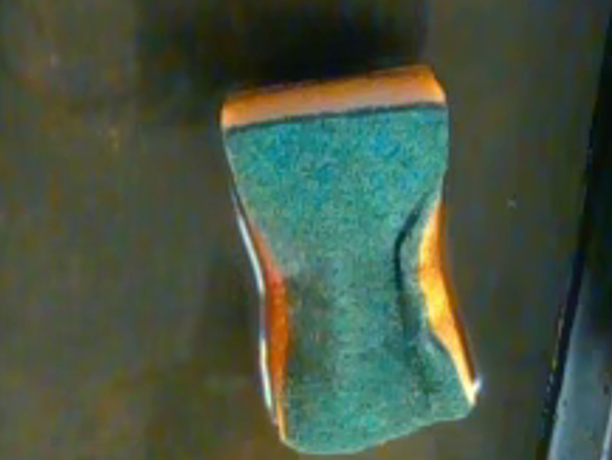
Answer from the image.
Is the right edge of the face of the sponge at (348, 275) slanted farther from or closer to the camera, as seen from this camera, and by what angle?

7° farther

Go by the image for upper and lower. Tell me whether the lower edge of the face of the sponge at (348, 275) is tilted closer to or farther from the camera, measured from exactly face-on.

farther

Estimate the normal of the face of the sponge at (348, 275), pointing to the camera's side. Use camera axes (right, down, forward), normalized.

(0.06, 0.34, -0.94)

